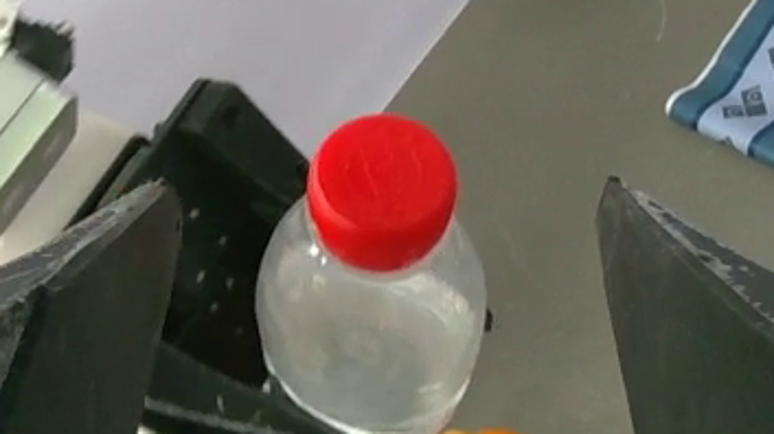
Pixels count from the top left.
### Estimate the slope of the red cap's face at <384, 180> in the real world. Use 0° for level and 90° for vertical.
37 degrees

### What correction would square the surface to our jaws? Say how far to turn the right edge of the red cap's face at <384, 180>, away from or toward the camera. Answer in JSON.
{"turn": "away", "degrees": 2}

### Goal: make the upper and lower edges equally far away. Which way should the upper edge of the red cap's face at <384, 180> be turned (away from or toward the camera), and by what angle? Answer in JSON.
{"turn": "toward", "degrees": 24}

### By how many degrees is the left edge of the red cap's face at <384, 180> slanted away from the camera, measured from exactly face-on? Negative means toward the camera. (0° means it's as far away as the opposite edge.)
2

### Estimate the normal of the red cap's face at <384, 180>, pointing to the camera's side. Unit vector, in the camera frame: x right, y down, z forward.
[-0.04, -0.37, -0.93]

